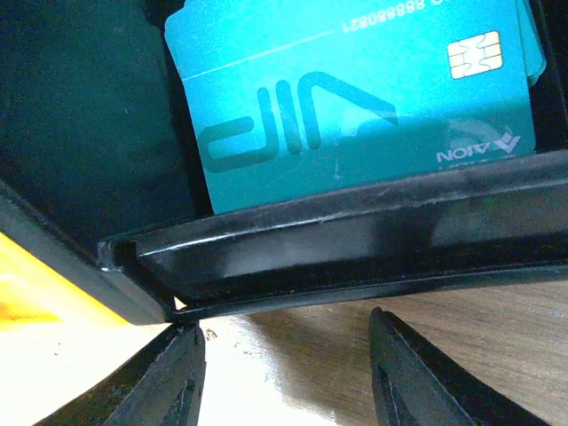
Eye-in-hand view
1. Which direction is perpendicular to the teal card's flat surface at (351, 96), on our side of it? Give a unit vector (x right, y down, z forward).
(-0.21, 0.13, -0.97)
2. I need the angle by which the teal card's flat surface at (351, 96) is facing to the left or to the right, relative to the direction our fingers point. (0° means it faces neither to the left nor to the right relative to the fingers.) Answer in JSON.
{"direction": "left", "degrees": 13}
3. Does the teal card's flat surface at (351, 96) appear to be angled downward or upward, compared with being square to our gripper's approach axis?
Up.
